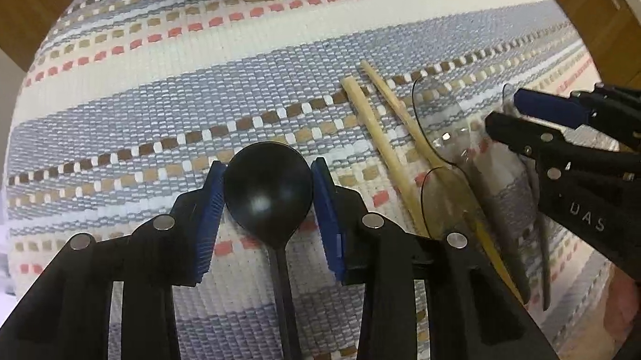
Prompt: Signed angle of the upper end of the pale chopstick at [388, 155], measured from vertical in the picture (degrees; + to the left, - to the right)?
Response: 28

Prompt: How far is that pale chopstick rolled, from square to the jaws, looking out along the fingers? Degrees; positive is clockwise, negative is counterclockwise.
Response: -30

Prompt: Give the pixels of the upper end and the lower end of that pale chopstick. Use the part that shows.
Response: [344, 77] and [427, 234]

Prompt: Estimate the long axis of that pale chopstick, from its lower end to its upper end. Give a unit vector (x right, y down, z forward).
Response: [-0.45, -0.89, 0.02]

